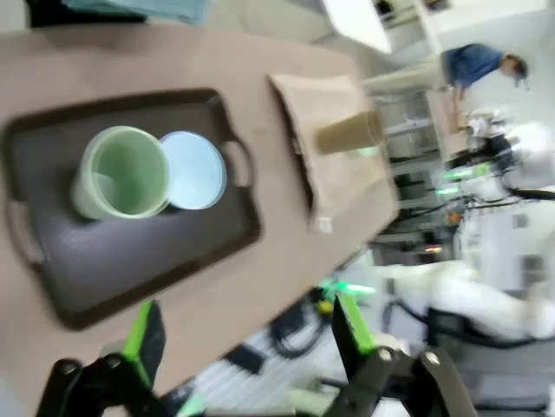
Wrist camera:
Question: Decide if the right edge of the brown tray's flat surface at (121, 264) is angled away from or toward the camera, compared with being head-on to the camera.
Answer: away from the camera

